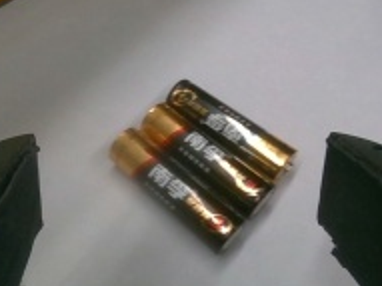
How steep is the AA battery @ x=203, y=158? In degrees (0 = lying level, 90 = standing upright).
0 deg

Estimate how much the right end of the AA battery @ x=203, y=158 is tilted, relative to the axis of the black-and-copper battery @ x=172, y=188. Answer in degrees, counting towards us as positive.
-3

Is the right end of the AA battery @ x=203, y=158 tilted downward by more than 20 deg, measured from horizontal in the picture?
yes

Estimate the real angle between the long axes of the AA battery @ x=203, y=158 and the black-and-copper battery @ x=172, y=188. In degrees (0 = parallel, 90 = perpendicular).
4 deg

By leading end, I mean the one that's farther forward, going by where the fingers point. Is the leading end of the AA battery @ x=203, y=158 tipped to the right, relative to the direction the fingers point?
no

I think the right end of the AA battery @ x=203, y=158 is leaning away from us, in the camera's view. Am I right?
no

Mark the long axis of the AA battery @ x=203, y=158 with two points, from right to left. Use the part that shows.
x=260, y=205 and x=147, y=114

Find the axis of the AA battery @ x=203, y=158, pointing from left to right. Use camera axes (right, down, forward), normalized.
(0.74, 0.59, -0.32)

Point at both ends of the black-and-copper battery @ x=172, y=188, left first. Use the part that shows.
x=114, y=142 and x=233, y=237

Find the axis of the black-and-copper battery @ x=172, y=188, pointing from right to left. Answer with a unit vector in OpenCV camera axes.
(-0.75, -0.55, 0.36)

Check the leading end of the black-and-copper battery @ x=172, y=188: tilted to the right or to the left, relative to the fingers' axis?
left

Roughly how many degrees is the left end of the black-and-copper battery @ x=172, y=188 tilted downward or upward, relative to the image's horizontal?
up by 39 deg

